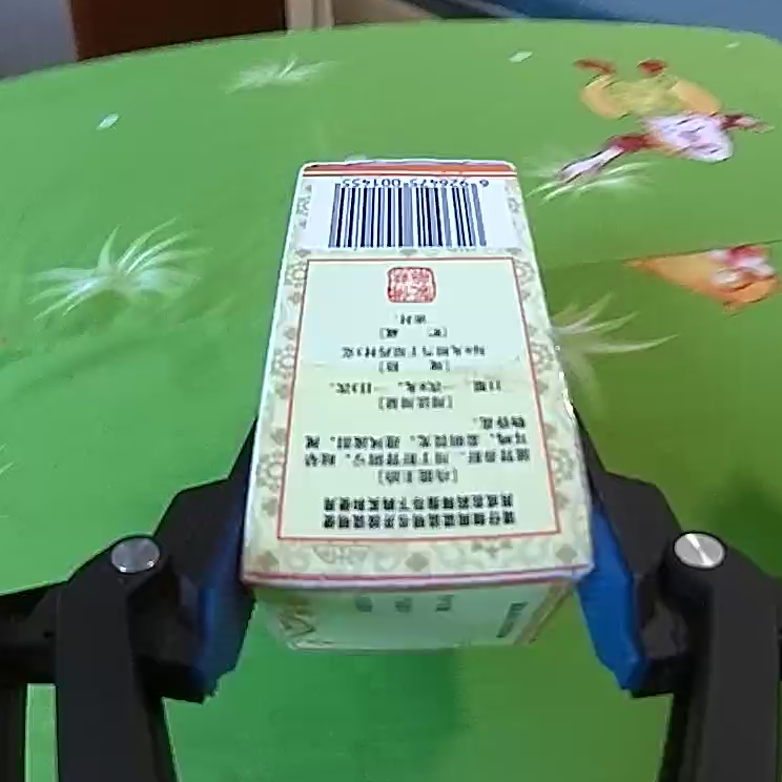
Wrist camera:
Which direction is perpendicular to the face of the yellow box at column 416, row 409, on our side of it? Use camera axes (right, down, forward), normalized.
(-0.01, -0.56, -0.83)
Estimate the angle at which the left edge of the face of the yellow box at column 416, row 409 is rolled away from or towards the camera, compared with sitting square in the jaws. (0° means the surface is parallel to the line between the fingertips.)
towards the camera by 1°
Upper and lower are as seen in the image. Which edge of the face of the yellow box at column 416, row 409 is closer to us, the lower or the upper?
the lower edge
